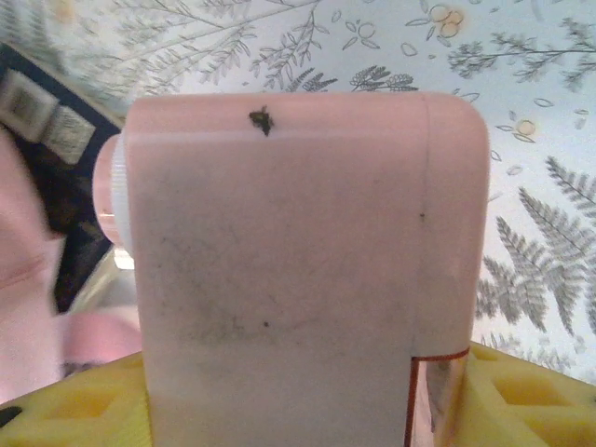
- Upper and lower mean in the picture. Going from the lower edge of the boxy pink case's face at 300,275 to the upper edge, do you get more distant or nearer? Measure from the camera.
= nearer
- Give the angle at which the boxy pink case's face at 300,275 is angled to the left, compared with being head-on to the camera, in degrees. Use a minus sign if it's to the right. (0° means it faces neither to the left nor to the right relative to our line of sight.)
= 1
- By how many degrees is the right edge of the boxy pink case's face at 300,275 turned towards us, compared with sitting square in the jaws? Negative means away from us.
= 2
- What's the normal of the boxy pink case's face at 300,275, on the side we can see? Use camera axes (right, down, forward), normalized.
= x=-0.03, y=0.20, z=-0.98
